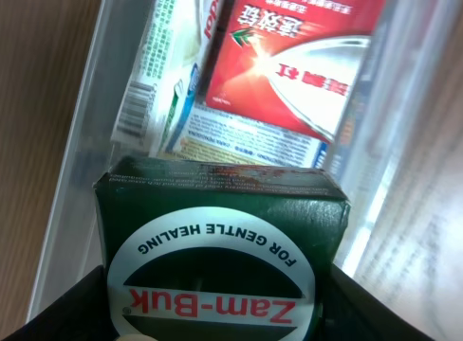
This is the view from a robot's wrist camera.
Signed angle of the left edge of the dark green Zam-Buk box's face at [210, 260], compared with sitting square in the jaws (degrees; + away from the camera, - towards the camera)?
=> 1
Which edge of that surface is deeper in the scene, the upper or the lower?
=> The lower edge.
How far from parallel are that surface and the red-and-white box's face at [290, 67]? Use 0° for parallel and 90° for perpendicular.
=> 7°.
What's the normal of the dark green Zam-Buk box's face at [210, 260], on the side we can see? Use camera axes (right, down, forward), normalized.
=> [0.05, 0.28, -0.96]
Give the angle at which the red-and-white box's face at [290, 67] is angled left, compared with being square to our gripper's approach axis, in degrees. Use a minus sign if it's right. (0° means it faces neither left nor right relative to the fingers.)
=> 8
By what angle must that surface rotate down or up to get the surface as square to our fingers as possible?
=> Turn it 12° down.
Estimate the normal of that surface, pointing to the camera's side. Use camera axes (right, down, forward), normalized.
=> [-0.06, 0.23, -0.97]
